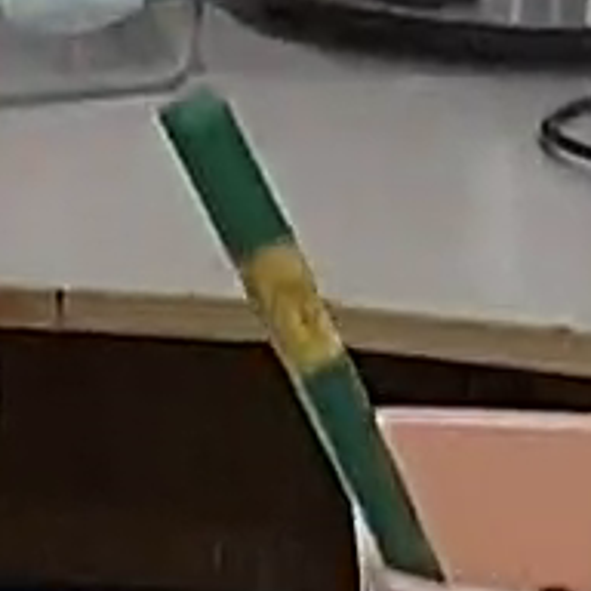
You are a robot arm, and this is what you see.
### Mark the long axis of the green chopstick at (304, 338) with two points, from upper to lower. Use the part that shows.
(185, 92) and (418, 587)

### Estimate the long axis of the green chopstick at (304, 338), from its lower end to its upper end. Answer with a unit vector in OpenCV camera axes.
(-0.34, -0.76, -0.55)

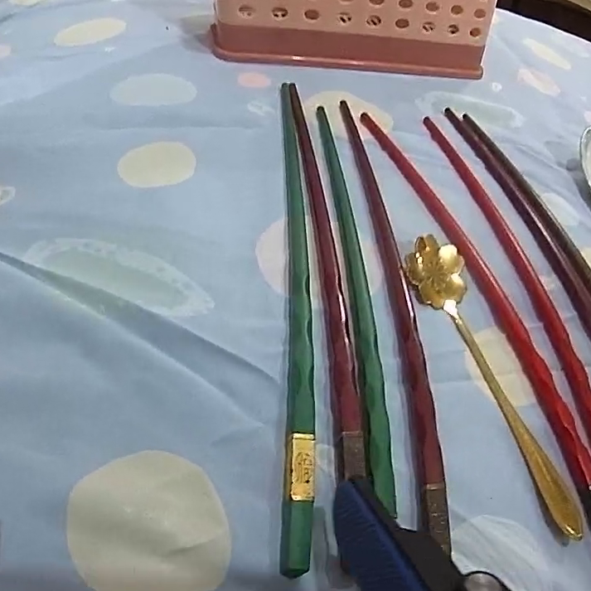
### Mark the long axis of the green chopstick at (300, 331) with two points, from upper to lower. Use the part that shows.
(283, 85) and (293, 578)

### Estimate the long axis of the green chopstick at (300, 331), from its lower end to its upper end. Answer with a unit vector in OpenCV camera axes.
(-0.02, -0.78, 0.63)

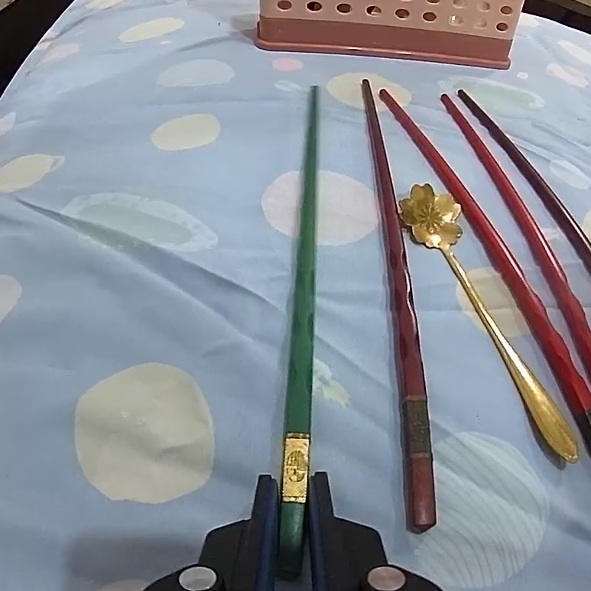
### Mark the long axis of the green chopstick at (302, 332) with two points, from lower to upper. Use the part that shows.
(290, 578) and (313, 85)

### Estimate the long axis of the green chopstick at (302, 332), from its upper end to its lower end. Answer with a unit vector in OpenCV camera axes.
(-0.05, 0.79, -0.62)

